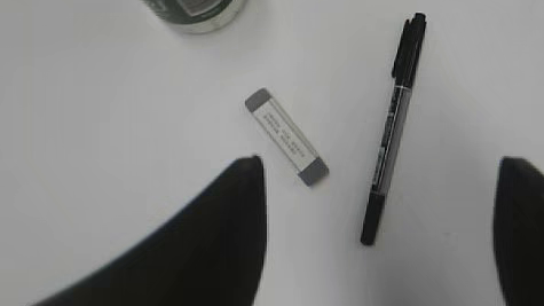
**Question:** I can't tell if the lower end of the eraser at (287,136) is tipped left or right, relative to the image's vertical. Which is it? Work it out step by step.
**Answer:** Ends: lower (321,179); upper (253,94)
Result: Right.

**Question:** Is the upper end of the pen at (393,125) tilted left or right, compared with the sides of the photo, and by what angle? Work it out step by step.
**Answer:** Ends: upper (418,13); lower (367,245)
Result: 12° right.

